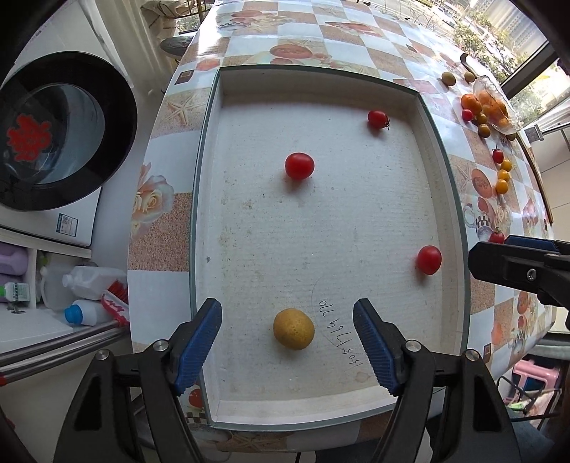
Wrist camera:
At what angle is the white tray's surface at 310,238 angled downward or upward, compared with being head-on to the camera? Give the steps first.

Normal (right, down, forward): (0.07, -0.21, -0.98)
Result: 10 degrees upward

